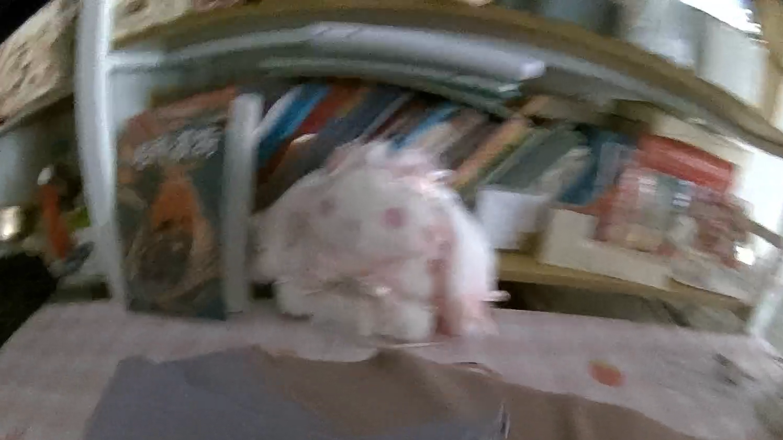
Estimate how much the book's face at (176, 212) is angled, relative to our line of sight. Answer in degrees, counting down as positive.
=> 4
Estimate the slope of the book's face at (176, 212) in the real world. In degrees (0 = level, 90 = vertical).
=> 78°.
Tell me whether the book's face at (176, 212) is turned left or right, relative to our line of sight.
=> Left.
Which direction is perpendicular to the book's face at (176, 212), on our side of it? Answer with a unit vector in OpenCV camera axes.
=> [-0.23, 0.03, -0.97]
